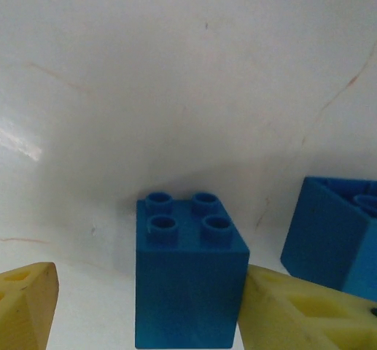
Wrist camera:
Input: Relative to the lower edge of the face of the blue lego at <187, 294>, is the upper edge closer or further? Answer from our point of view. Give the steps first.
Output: Normal (right, down, forward): x=0.17, y=0.38, z=-0.91
Result: closer
